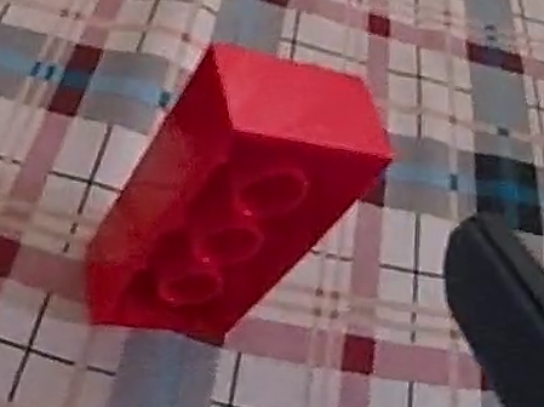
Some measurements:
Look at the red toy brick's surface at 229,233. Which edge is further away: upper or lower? The lower edge.
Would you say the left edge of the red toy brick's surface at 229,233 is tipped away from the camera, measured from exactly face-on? No.
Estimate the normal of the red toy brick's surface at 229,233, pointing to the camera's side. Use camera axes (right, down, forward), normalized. (0.17, 0.80, -0.57)
